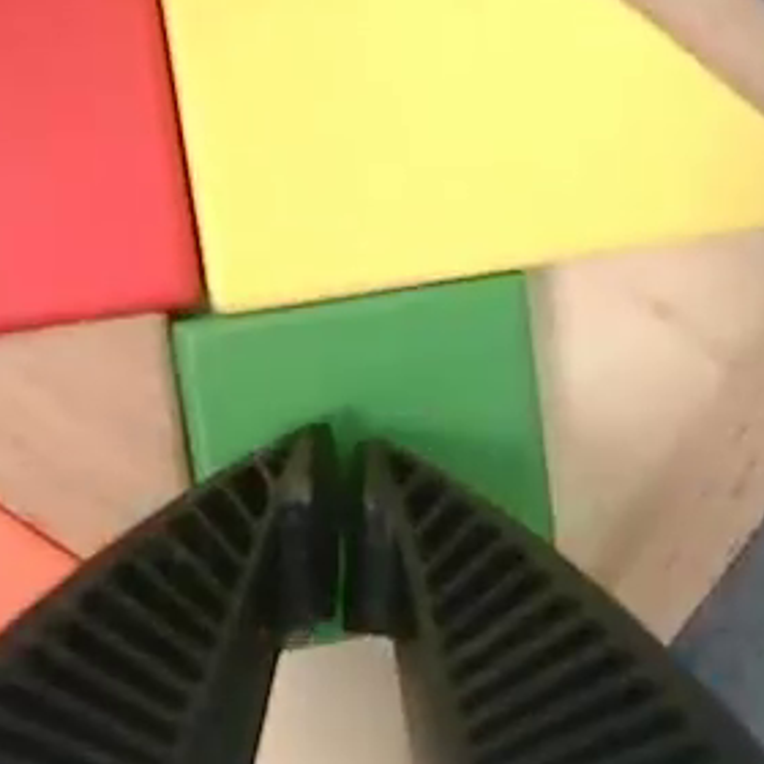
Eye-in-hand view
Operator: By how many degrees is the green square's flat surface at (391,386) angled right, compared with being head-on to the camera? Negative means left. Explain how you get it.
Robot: Normal (right, down, forward): x=0.12, y=0.20, z=-0.97
Result: 7
